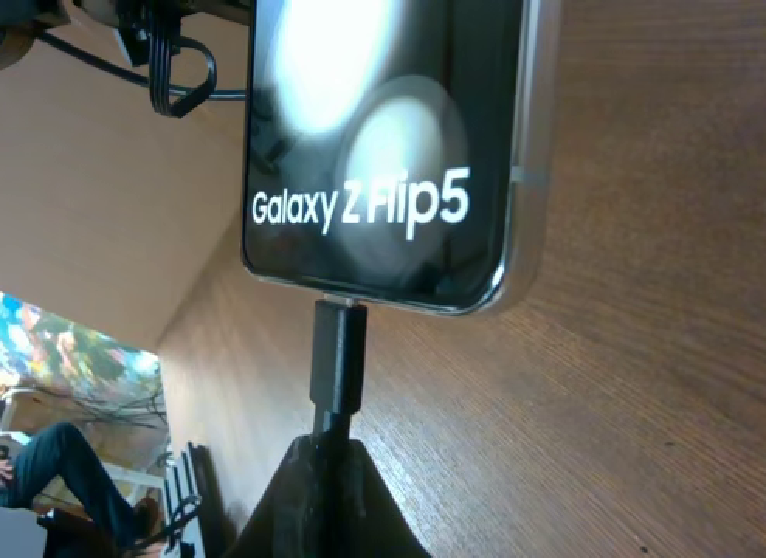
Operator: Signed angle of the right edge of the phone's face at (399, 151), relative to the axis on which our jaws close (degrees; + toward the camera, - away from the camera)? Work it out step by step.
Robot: Normal (right, down, forward): [-0.71, -0.01, -0.70]
Line between the fingertips: [1.00, 0.01, 0.09]
Result: 50
